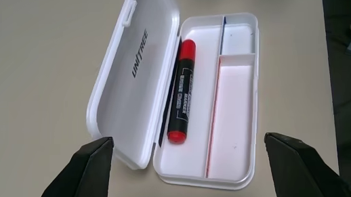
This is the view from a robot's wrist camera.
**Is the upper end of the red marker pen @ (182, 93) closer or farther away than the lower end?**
farther away

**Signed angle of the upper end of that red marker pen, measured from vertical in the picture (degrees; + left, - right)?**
-7

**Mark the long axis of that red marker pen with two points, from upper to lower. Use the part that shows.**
(189, 39) and (175, 143)

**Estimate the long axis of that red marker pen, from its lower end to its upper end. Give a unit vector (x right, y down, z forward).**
(0.12, -0.82, 0.56)

